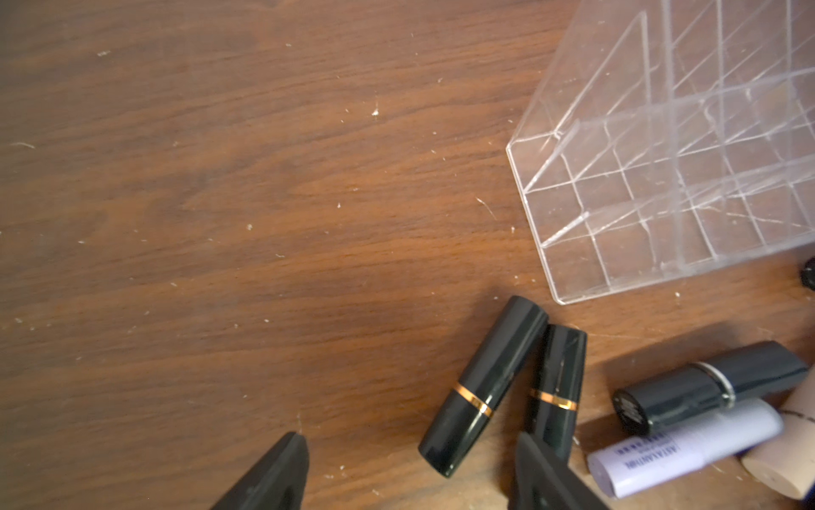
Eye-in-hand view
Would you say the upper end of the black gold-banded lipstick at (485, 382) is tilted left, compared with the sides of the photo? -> nope
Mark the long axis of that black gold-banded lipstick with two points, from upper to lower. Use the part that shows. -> (534, 303) and (432, 466)
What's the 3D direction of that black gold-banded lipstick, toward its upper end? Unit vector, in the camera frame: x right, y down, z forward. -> [0.61, -0.76, 0.23]
